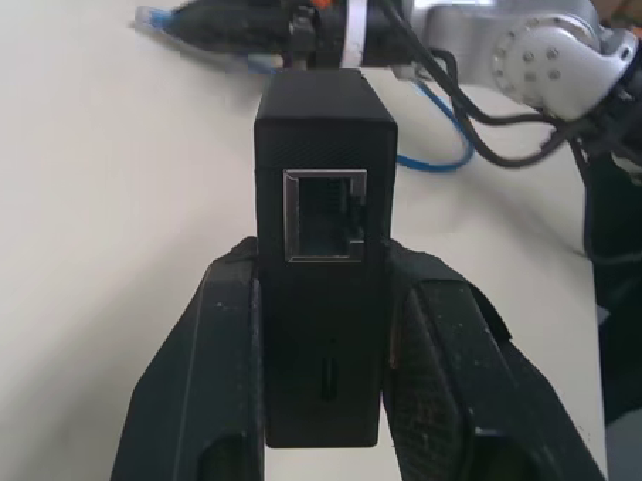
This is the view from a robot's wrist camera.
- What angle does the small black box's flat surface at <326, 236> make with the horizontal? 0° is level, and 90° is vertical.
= 63 deg.
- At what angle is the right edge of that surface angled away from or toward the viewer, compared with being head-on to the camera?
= Away from the viewer by 4 deg.
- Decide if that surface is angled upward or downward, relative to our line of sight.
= Downward.
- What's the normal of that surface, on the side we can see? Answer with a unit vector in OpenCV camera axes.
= x=0.05, y=0.20, z=-0.98
